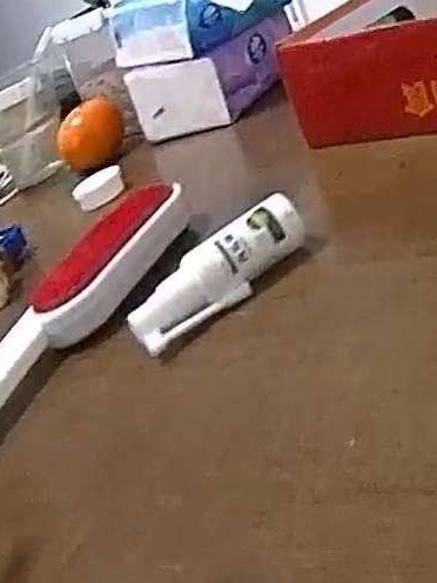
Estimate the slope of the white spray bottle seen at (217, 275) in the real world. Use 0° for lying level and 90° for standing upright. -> 6°
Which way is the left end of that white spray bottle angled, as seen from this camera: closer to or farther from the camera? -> closer
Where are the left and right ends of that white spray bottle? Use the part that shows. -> (140, 343) and (297, 209)
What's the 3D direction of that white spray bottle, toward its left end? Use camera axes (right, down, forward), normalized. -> (-0.77, 0.61, -0.18)
